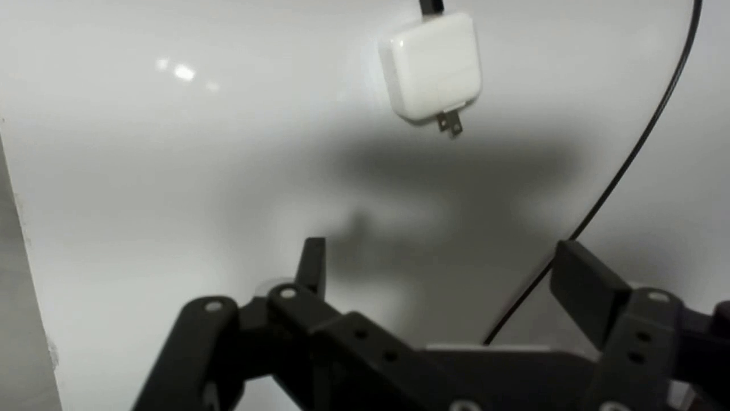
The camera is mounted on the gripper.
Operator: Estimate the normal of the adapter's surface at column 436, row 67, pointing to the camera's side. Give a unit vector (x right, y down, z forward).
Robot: [0.30, 0.37, -0.88]
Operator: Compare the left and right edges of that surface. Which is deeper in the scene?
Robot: the right edge
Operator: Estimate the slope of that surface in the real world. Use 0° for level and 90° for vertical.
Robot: 1 deg
